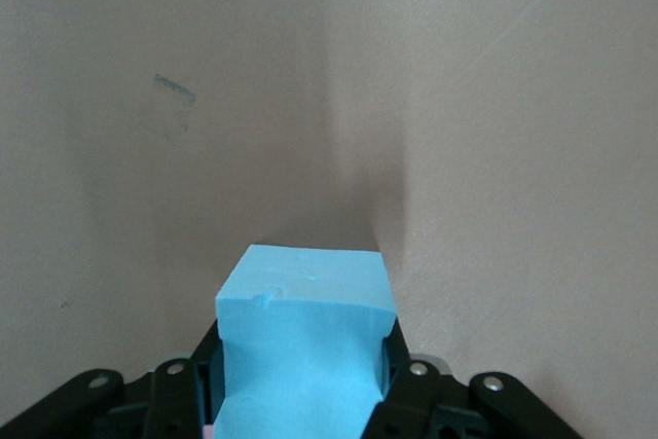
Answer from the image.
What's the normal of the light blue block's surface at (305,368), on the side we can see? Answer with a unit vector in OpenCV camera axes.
x=0.03, y=0.19, z=-0.98

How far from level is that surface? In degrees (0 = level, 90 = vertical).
5°

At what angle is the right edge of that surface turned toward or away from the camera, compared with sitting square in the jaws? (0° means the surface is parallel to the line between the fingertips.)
2° away from the camera

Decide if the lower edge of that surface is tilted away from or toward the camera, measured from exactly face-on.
away from the camera

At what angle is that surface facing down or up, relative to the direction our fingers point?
3° down

